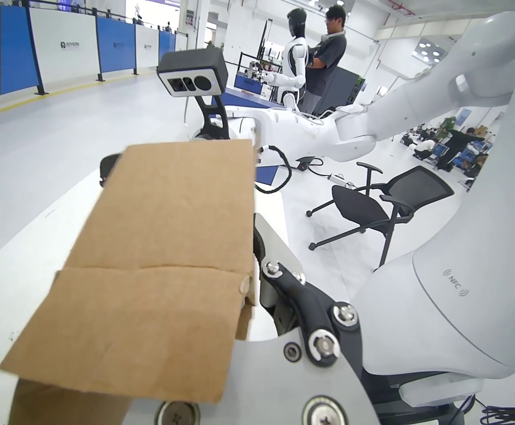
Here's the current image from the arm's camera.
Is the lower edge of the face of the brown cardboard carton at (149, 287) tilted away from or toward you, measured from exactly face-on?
Toward
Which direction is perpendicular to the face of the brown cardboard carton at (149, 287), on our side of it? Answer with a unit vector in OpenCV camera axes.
[0.06, -0.62, -0.78]
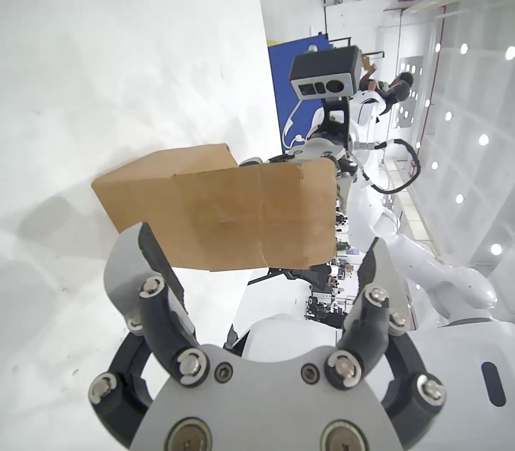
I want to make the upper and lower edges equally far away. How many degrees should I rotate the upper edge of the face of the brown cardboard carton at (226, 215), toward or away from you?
Turn it 29° away from me
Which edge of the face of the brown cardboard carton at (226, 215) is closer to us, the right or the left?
Right
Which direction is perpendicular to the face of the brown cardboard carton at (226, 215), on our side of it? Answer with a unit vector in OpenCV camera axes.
[-0.22, 0.50, -0.84]
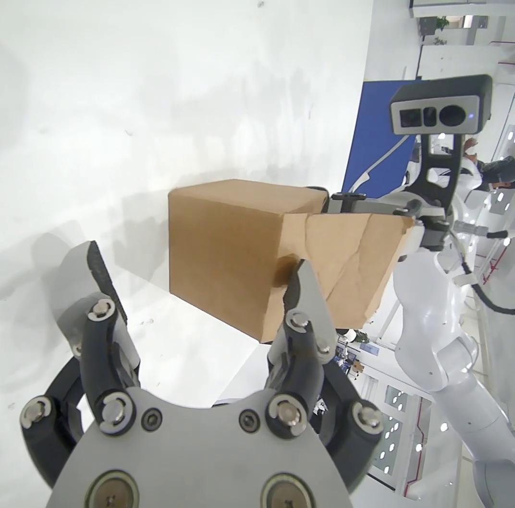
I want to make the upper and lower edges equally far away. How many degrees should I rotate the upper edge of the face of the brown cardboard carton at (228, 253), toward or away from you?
Turn it 18° away from me
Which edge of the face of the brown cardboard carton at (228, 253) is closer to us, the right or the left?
Right
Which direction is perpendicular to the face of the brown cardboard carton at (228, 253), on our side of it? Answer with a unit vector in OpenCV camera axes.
[-0.48, 0.25, -0.84]
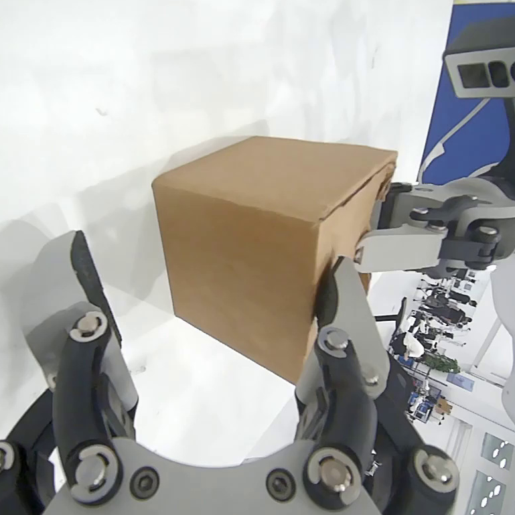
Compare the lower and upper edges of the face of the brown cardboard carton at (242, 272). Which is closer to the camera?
Upper
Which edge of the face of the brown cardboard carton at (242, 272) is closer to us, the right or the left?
Right
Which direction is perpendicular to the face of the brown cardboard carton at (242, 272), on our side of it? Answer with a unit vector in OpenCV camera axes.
[-0.54, 0.42, -0.73]
